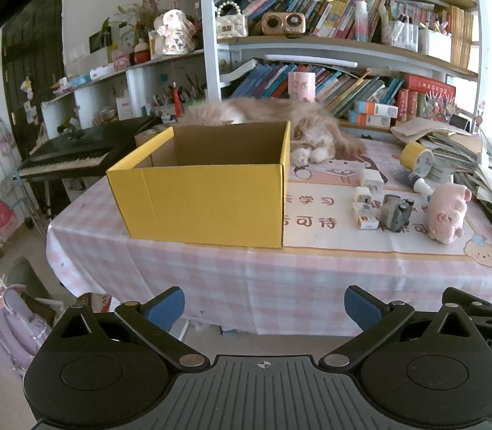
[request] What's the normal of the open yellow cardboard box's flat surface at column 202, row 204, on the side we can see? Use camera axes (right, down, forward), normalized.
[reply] (-0.15, 0.57, -0.81)
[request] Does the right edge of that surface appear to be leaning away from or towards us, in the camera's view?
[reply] towards
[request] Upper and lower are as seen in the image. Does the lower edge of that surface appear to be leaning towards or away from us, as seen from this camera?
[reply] away
